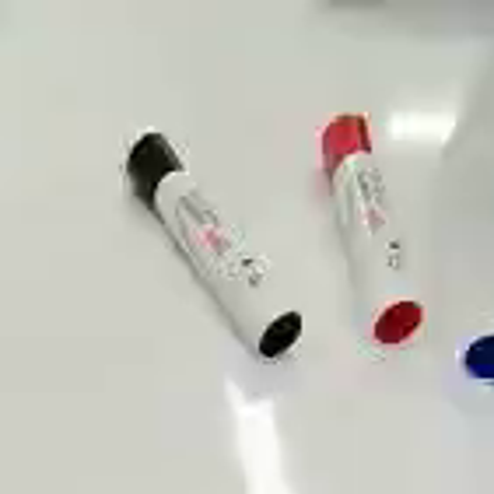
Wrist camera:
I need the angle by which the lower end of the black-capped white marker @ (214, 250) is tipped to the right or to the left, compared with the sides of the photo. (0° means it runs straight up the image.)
37 degrees to the right

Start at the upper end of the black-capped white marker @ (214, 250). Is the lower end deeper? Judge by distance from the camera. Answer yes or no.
No

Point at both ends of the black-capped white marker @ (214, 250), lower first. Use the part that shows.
(288, 348) and (133, 145)

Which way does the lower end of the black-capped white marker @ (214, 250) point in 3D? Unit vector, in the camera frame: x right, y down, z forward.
[0.49, 0.52, -0.70]

